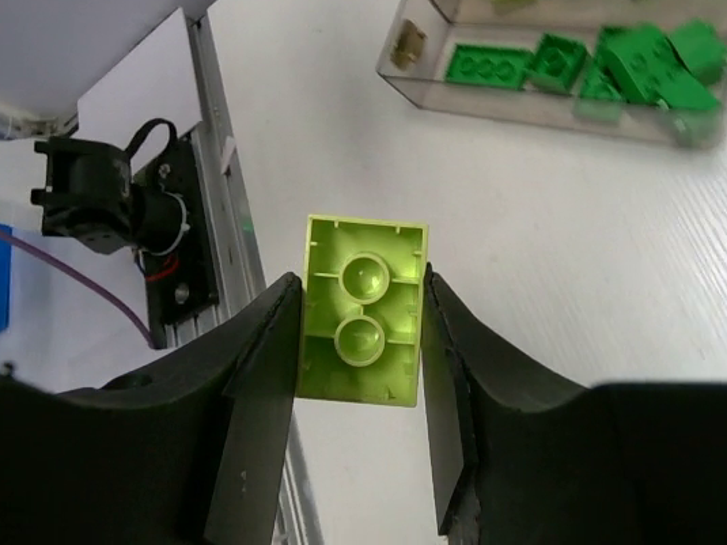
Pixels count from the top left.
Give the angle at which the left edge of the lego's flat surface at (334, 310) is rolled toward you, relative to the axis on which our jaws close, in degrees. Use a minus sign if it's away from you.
1
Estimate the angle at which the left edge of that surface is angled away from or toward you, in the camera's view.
4° away
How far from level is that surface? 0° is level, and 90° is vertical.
33°
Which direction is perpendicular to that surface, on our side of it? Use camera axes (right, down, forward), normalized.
[-0.01, -0.09, -1.00]
